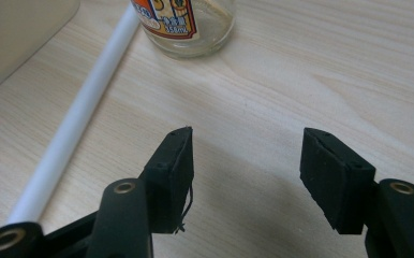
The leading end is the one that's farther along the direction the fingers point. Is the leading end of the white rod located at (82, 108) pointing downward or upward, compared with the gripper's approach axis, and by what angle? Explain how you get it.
Ends: upper (136, 9); lower (18, 224)
Axis, lower to upper (right, down, forward): x=0.22, y=-0.88, z=0.43
Fingers: x=0.08, y=-0.31, z=0.95
Result: 45 degrees upward.
